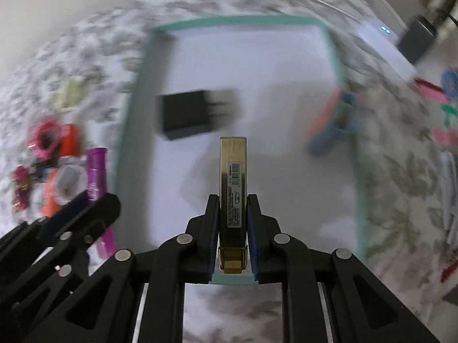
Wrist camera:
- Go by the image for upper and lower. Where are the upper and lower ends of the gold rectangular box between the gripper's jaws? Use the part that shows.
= (233, 137) and (231, 273)
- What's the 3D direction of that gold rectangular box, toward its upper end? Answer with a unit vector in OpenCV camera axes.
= [0.01, -1.00, 0.01]
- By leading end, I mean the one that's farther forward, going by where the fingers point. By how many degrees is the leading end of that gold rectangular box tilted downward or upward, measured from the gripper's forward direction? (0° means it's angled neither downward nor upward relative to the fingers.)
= Upward by 68°.
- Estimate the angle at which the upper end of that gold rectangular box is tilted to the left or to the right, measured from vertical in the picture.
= To the right by 1°.
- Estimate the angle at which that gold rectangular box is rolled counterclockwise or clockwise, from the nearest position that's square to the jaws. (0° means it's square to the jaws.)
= 0°.
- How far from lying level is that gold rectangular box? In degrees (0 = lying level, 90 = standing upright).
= 10°.
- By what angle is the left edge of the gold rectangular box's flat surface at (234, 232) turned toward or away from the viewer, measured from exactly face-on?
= 0°.
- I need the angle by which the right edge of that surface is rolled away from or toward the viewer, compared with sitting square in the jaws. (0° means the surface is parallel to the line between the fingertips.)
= Toward the viewer by 1°.
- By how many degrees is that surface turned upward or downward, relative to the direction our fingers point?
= Upward by 19°.
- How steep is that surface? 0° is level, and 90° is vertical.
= 14°.
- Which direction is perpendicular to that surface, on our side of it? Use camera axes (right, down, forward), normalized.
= [-0.02, 0.05, -1.00]
